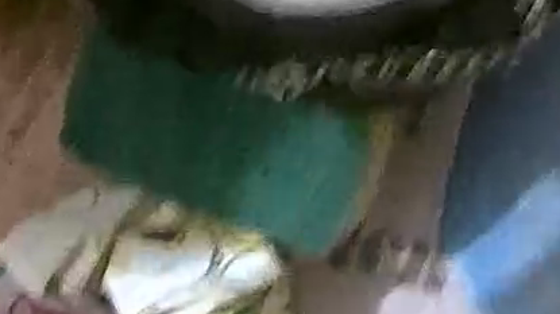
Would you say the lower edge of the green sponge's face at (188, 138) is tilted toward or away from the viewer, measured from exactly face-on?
Away from the viewer
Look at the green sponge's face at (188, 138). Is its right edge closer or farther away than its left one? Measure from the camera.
Closer
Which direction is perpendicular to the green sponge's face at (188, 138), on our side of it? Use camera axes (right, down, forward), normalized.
x=-0.35, y=0.32, z=-0.88
